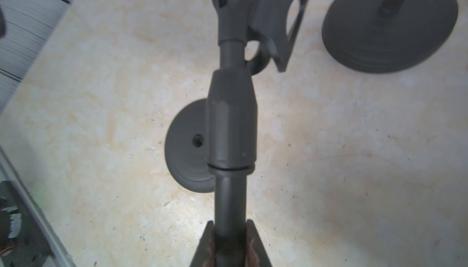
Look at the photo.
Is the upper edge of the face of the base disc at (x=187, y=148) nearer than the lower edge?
No
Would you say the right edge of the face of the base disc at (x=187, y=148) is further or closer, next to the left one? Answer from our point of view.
Closer
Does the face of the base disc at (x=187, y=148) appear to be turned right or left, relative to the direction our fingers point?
Left
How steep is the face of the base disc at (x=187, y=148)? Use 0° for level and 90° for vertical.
1 degree
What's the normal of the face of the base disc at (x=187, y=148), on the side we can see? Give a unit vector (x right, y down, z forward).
x=-0.30, y=-0.24, z=-0.93
